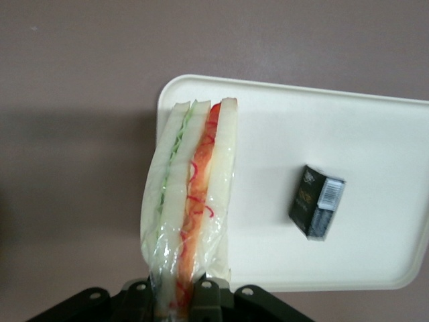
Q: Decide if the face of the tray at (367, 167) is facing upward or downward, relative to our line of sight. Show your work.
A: Normal (right, down, forward): (0.12, 0.22, -0.97)
Result: downward
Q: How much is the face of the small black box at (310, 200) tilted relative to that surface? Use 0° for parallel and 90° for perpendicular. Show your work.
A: Normal (right, down, forward): (-0.98, -0.17, -0.14)
Other normal: (0.12, 0.22, -0.97)
Result: 89°
